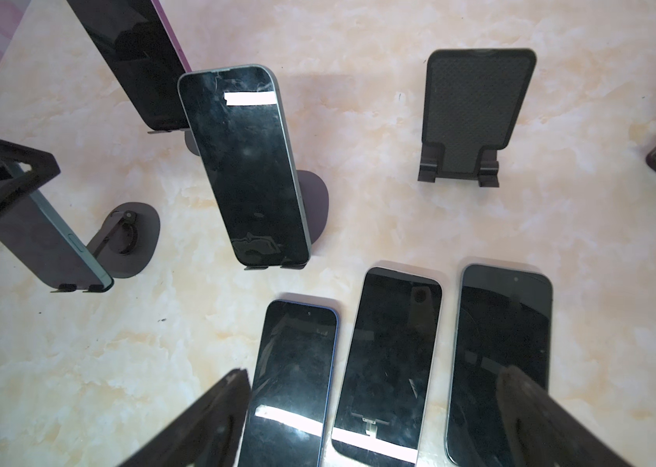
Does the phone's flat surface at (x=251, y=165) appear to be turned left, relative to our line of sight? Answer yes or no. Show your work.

Normal (right, down, forward): [-0.23, 0.45, -0.86]
Result: yes

